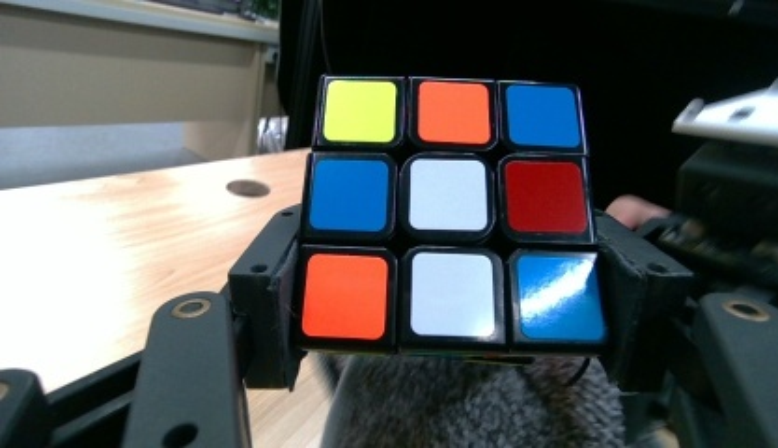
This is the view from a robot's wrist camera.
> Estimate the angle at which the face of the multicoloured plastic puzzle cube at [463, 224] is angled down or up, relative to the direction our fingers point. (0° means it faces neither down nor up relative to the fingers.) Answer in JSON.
{"direction": "up", "degrees": 36}
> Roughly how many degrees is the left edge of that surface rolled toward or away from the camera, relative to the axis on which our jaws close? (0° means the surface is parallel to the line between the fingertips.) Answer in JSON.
{"direction": "away", "degrees": 3}
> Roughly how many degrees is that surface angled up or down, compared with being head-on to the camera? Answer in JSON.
{"direction": "up", "degrees": 18}
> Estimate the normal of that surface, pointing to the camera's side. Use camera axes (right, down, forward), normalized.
(-0.07, -0.31, -0.95)
